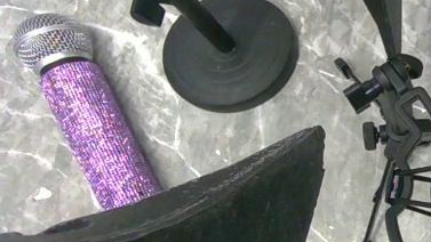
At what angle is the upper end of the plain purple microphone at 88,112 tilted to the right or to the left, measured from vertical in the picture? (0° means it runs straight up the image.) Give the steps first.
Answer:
Ends: upper 39,14; lower 133,203
Result: left by 27°
